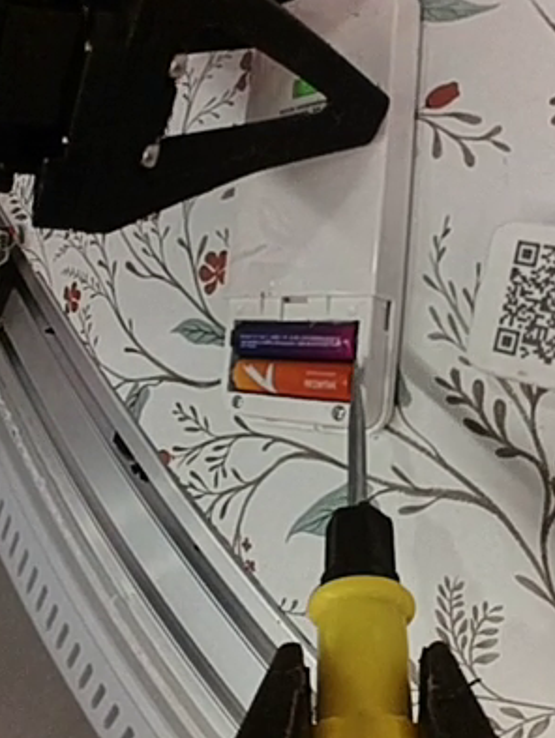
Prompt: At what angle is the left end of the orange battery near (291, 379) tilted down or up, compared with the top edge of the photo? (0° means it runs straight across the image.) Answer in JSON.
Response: {"direction": "up", "degrees": 6}

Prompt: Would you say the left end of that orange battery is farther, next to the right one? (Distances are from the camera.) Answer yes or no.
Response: yes

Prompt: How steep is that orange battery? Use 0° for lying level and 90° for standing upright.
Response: 4°

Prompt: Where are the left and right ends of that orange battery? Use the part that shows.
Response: (231, 373) and (350, 385)

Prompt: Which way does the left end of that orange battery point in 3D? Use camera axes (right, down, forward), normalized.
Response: [-0.81, -0.07, 0.58]

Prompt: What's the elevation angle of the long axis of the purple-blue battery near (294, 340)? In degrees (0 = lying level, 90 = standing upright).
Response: 3°

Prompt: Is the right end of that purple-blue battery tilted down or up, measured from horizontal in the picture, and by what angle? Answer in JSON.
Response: {"direction": "down", "degrees": 3}

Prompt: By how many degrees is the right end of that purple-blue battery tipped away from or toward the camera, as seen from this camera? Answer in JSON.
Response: {"direction": "toward", "degrees": 36}

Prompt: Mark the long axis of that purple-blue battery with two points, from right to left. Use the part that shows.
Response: (357, 344) and (231, 337)

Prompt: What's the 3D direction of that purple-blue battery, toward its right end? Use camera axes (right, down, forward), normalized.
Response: [0.80, 0.07, -0.60]

